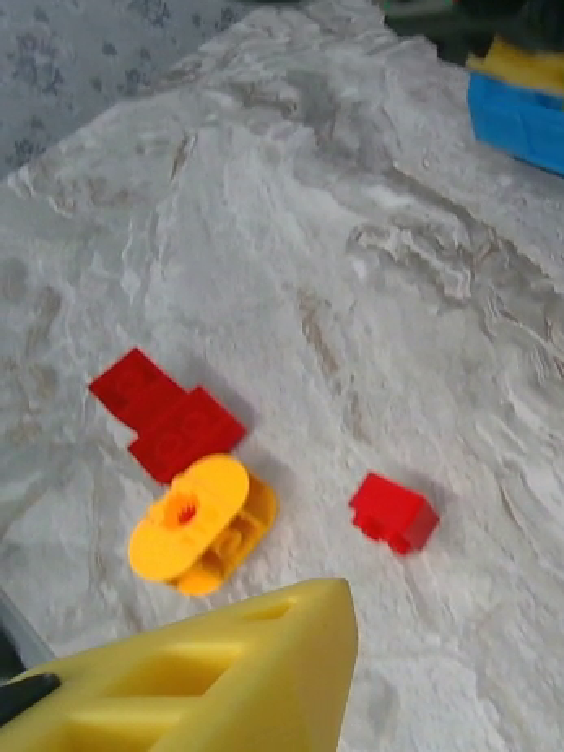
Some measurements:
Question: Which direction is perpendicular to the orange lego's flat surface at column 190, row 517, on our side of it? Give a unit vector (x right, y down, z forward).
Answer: [-0.38, -0.52, -0.76]

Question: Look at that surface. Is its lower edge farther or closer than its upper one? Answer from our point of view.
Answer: Closer.

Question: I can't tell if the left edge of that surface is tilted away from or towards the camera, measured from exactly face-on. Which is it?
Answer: Away.

